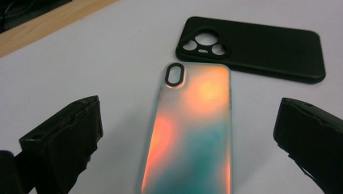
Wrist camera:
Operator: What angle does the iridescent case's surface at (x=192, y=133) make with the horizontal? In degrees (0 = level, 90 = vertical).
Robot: 1 degree.
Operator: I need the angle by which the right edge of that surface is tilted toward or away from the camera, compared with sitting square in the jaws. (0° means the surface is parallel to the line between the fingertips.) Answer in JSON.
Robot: {"direction": "toward", "degrees": 3}
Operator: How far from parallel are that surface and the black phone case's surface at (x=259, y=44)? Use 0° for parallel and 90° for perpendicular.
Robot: 0 degrees.
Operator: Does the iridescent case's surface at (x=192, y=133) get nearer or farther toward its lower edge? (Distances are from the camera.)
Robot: Nearer.
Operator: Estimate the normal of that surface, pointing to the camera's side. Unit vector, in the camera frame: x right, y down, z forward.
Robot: [-0.05, -0.48, -0.88]
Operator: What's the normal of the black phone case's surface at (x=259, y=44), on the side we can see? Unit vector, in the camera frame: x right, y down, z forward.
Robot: [-0.05, -0.48, -0.88]
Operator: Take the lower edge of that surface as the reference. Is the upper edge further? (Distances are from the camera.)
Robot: Yes.
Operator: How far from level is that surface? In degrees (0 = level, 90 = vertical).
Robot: 1 degree.
